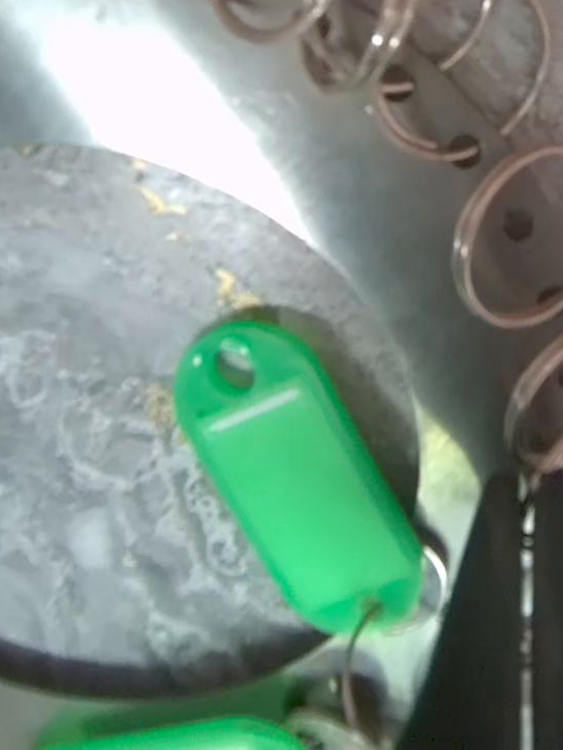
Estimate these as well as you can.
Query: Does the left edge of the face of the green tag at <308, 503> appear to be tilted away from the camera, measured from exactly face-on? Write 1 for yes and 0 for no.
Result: 1
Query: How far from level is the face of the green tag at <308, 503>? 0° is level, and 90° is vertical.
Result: 2 deg
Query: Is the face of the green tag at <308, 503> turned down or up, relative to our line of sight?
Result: down
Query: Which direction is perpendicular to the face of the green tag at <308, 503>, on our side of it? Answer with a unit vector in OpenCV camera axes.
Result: [-0.22, 0.56, -0.80]
